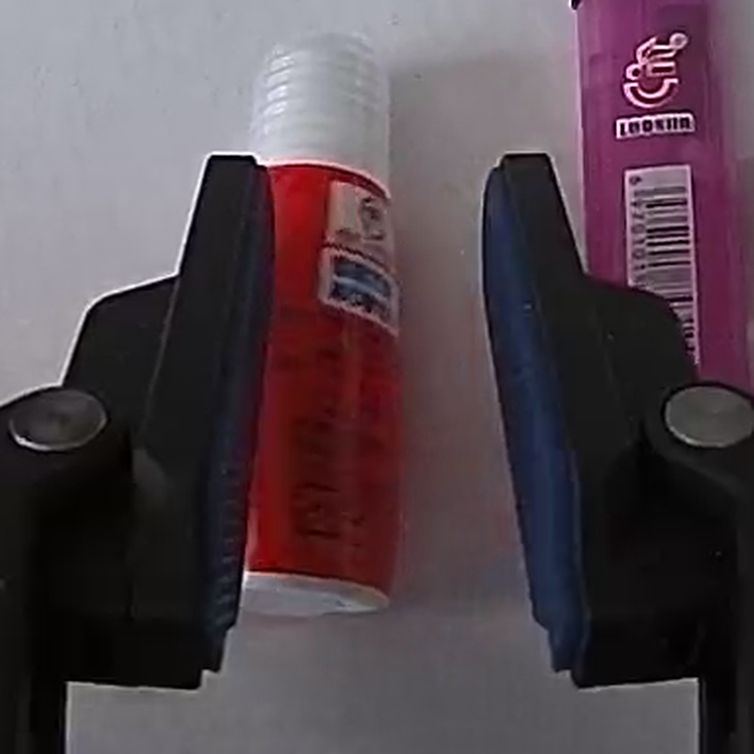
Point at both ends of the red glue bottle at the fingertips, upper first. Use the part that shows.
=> <329, 36> and <332, 616>
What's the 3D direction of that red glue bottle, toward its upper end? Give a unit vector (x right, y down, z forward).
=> (-0.02, -0.98, 0.22)
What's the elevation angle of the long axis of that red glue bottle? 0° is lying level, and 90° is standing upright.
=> 1°
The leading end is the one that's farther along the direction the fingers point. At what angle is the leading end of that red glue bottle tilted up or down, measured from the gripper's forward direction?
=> up by 39°
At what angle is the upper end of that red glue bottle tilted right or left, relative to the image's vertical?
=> 0°
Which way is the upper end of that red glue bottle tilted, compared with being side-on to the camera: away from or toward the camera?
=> away from the camera
